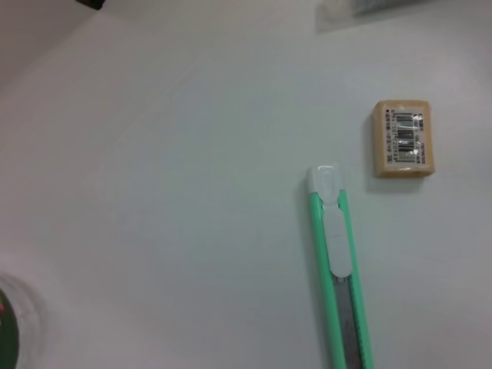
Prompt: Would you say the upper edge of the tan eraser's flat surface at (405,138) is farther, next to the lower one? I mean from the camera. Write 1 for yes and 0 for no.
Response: 1

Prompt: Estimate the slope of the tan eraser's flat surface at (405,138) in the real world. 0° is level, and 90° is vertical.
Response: 1 deg

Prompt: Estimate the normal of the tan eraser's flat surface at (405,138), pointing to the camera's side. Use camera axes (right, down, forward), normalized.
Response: (0.00, -0.24, -0.97)

